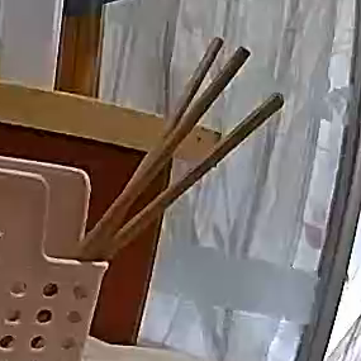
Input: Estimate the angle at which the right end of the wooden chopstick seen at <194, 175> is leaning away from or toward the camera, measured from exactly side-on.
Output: Toward by 3°.
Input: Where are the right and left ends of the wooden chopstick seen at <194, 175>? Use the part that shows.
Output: <282, 96> and <102, 254>
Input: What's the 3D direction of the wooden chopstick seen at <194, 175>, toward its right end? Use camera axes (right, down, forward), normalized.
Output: x=0.76, y=-0.64, z=-0.06
